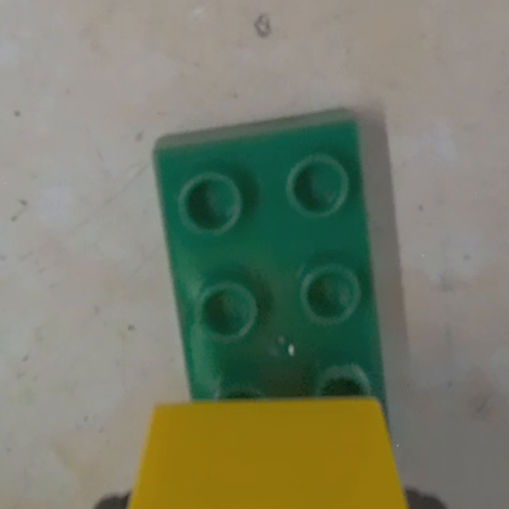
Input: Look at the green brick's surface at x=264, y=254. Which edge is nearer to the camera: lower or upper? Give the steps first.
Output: Normal (right, down, forward): x=0.03, y=0.36, z=-0.93
Result: upper
